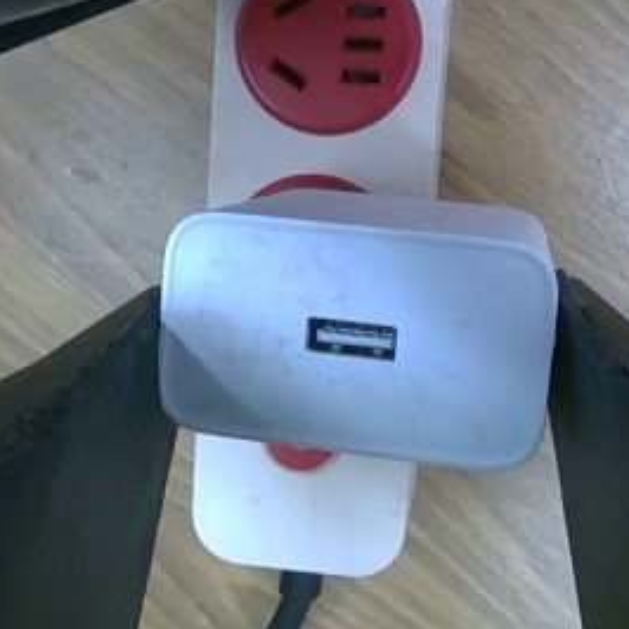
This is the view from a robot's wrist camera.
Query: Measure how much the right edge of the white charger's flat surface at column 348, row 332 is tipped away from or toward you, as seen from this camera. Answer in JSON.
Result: {"direction": "toward", "degrees": 7}
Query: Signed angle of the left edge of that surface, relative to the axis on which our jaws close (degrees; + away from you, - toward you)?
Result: 4
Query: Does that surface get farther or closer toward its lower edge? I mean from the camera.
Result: Farther
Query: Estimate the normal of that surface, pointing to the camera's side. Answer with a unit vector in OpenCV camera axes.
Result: [-0.16, 0.16, -0.97]
